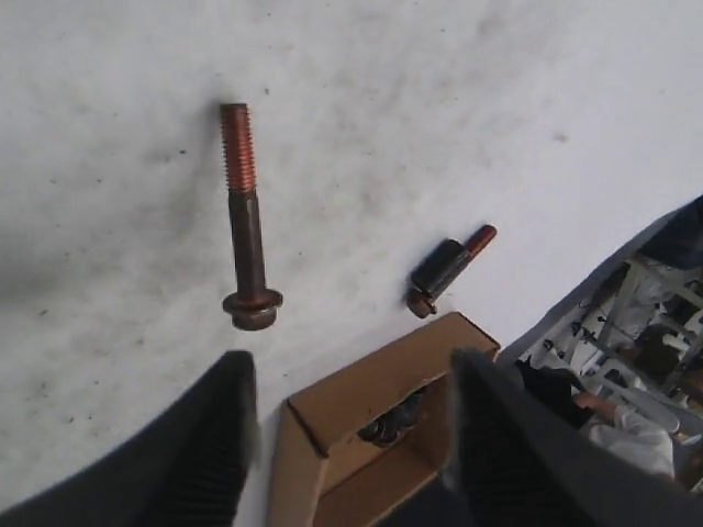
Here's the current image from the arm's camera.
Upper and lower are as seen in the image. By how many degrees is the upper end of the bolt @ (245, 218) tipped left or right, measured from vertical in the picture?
Left by 5 degrees.
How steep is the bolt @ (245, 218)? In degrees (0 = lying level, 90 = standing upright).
28 degrees.
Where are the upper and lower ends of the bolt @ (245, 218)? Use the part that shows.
(235, 104) and (255, 330)
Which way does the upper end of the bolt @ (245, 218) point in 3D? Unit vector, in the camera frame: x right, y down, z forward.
(-0.05, -0.97, -0.22)
